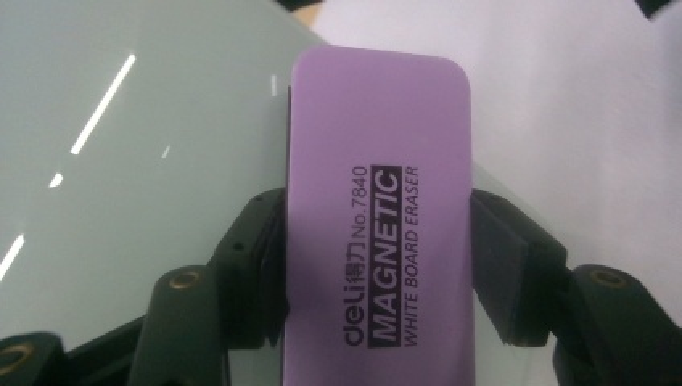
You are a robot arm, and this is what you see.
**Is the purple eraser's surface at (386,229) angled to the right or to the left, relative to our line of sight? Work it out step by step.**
Normal (right, down, forward): x=0.14, y=-0.12, z=-0.98
Result: right

